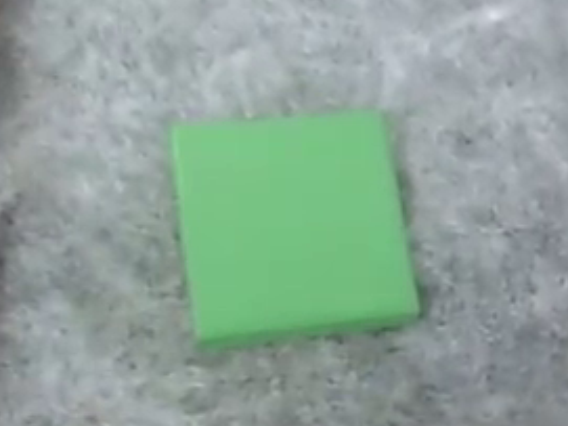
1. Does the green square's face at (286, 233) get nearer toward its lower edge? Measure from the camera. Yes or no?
yes
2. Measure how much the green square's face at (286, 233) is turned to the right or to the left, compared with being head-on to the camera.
to the right by 2 degrees
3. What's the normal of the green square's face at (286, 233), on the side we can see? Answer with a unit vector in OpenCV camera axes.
[0.03, -0.35, -0.94]
